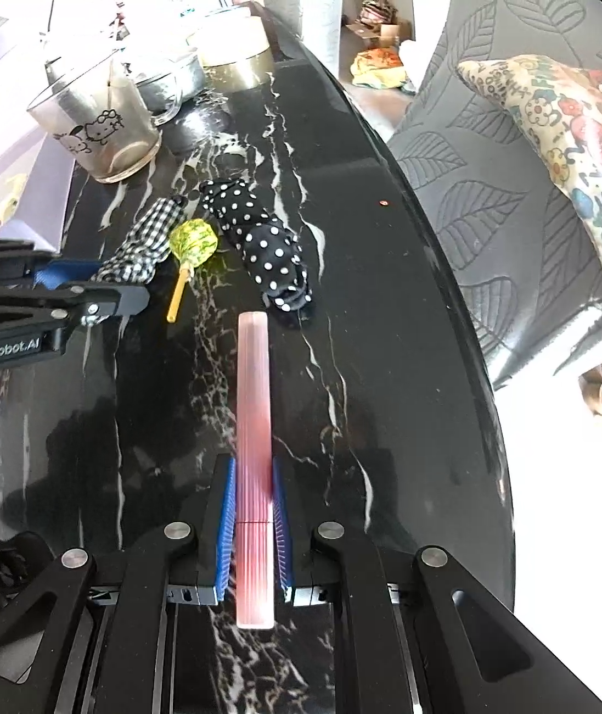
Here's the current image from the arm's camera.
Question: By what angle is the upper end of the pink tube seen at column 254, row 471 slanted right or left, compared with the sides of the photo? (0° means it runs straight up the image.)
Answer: 0°

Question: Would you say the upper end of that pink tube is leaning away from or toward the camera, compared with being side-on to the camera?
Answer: Away from the camera

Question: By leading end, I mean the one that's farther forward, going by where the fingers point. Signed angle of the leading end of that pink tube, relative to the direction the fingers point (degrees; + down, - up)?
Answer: -48

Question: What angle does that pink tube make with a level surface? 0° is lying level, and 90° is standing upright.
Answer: 10°

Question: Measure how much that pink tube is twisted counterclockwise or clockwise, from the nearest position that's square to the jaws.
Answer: Counterclockwise by 1°

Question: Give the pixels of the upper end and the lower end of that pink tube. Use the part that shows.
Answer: column 252, row 312 and column 255, row 628

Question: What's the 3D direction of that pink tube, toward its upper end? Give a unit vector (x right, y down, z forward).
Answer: [-0.08, -0.86, 0.50]

